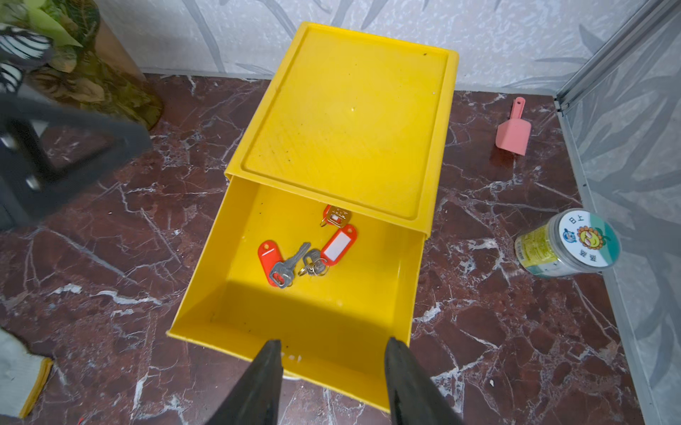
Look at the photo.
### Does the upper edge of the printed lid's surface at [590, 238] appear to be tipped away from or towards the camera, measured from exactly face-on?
Away

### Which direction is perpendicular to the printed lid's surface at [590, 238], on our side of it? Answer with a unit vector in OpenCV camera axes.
(0.01, -0.37, -0.93)

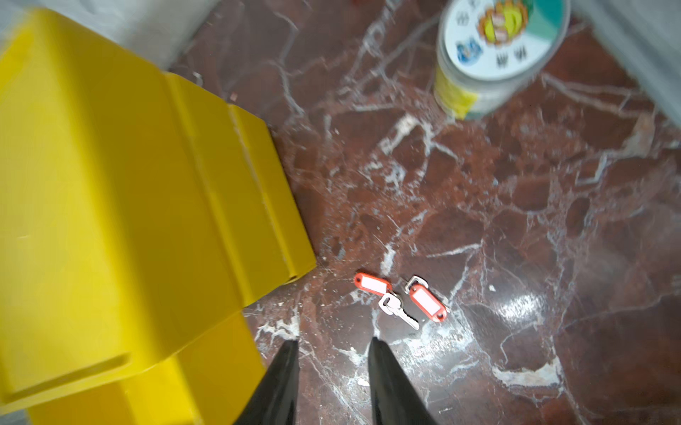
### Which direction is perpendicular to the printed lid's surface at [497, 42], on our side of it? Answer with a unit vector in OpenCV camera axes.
(-0.31, 0.06, -0.95)

